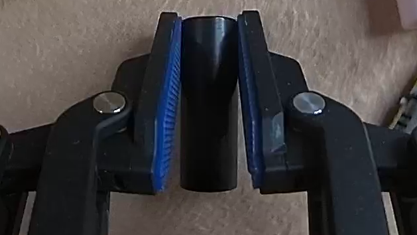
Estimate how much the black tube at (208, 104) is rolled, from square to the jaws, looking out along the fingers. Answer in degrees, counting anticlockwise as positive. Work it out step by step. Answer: Ends: upper (210, 16); lower (206, 192)
Axis, lower to upper (right, down, forward): [0.02, -0.99, -0.16]
Fingers: [0.00, -0.68, 0.74]
Result: -1
